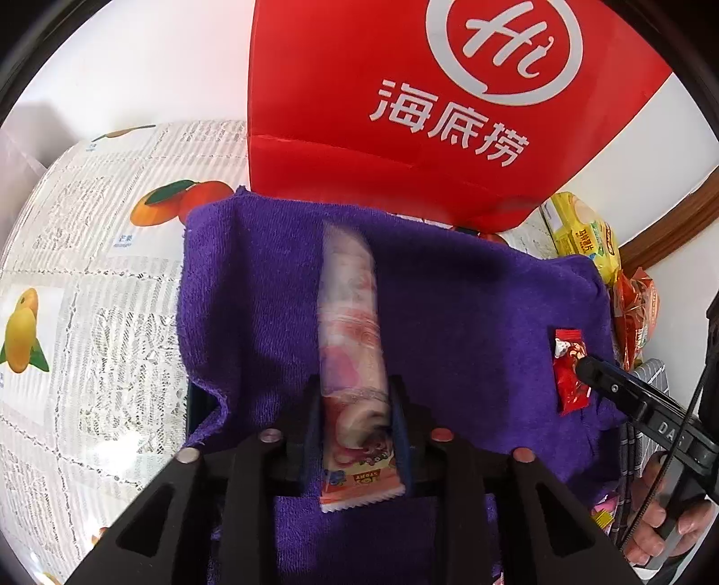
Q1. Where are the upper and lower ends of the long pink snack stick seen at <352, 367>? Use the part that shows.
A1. <346, 223> and <359, 511>

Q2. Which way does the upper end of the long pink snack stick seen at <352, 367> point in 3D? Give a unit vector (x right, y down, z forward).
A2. (-0.05, -0.90, 0.43)

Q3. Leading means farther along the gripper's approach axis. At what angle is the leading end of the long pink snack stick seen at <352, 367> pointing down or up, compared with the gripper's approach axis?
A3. up by 53°

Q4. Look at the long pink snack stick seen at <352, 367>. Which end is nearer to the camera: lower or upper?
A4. the lower end

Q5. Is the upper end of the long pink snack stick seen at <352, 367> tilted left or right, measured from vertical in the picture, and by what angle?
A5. left by 3°

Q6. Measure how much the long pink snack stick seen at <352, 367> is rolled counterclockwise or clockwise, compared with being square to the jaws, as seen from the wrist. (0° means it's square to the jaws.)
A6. counterclockwise by 3°

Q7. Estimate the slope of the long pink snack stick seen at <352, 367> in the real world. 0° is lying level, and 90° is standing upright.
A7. 0°

